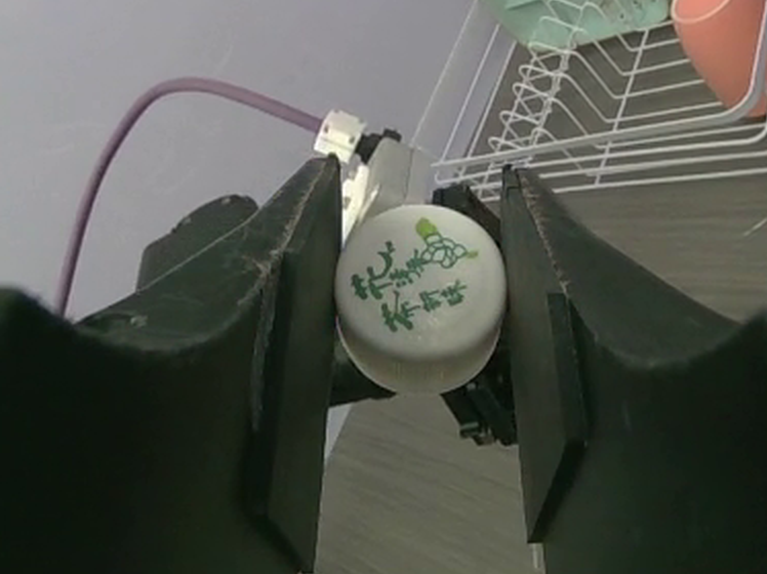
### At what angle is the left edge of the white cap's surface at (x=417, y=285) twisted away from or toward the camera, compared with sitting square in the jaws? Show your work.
Normal (right, down, forward): (0.01, -0.48, -0.88)
Line between the fingertips: (1.00, 0.02, -0.06)
Result: toward by 3 degrees

